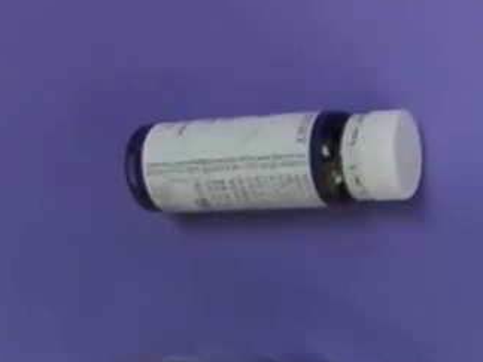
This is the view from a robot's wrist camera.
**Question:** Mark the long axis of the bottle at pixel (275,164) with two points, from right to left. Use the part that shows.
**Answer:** (421,151) and (126,177)

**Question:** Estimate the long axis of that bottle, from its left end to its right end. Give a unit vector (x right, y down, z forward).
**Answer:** (0.89, -0.08, -0.46)

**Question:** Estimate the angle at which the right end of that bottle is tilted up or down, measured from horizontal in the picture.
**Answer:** 5 degrees up.

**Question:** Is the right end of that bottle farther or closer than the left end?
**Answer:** Closer.

